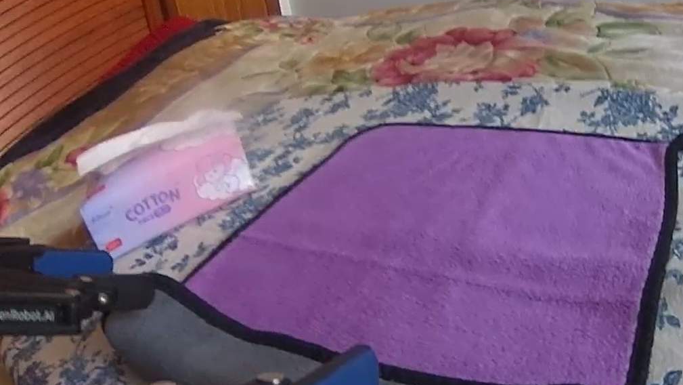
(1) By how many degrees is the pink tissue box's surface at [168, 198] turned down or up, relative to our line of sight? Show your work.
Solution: Normal (right, down, forward): [0.30, 0.38, -0.87]
Result: 23 deg down.
